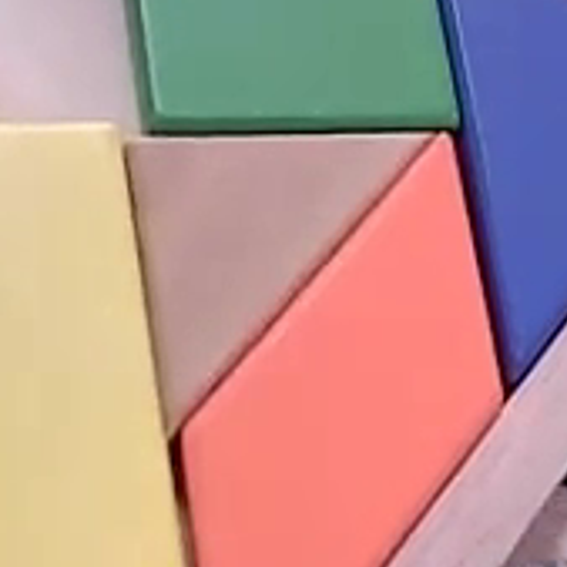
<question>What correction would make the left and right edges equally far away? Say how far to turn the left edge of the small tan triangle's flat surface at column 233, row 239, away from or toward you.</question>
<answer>Turn it 6° away from me.</answer>
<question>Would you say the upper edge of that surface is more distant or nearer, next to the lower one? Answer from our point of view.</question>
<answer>More distant.</answer>
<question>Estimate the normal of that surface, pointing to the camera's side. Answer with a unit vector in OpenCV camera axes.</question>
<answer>x=0.11, y=-0.41, z=-0.90</answer>
